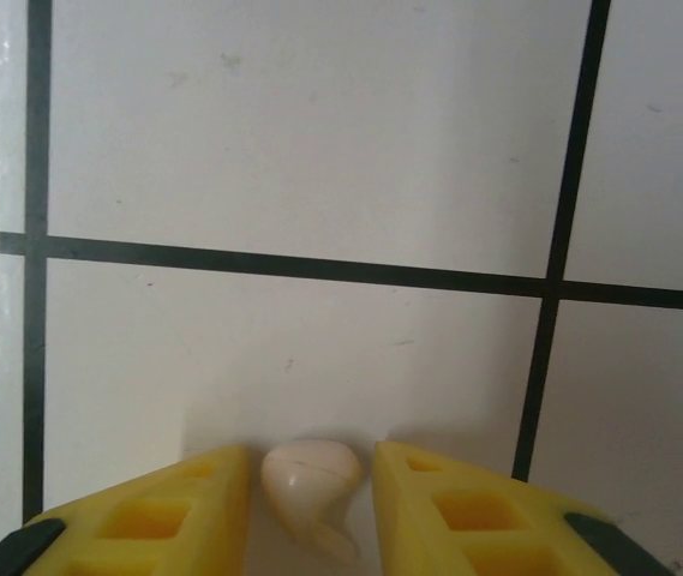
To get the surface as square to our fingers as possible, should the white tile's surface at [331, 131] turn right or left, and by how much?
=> turn it left by 6°
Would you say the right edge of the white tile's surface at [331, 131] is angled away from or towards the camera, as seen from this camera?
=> away
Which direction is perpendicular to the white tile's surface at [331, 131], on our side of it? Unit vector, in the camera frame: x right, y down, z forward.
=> [0.18, 0.14, -0.97]
